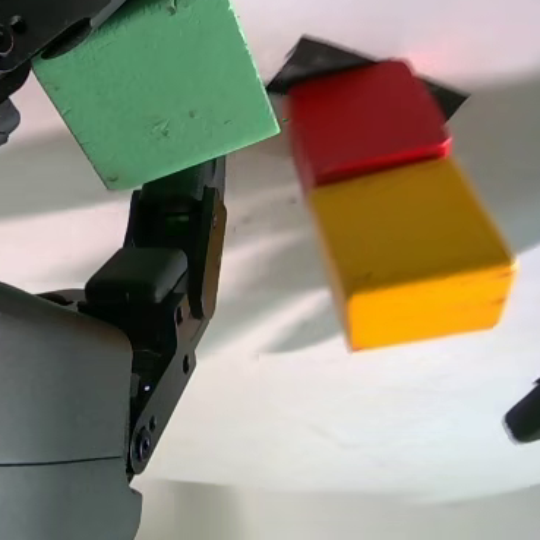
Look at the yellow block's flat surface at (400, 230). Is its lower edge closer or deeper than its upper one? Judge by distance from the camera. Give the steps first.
Normal (right, down, forward): [-0.11, -0.49, -0.86]
Result: Closer

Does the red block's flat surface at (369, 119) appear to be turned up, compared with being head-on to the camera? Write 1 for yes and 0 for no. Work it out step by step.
Normal (right, down, forward): [-0.10, -0.51, -0.86]
Result: 1

